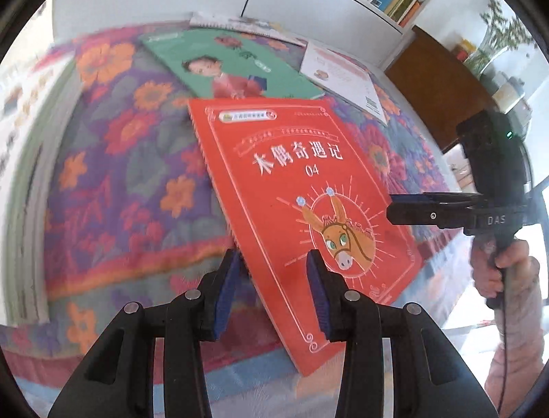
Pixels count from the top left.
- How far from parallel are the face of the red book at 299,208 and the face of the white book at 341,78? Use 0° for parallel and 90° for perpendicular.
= 1°
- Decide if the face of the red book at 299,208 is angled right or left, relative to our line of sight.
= right
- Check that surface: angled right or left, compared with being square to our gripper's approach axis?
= right
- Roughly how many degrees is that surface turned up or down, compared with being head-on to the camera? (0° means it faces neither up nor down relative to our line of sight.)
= up by 25°
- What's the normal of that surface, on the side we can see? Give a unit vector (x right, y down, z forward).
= x=0.36, y=-0.37, z=-0.85
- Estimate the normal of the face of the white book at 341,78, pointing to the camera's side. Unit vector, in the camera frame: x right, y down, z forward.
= x=0.37, y=-0.39, z=-0.84
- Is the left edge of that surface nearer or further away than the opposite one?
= nearer
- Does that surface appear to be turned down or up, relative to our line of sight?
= up
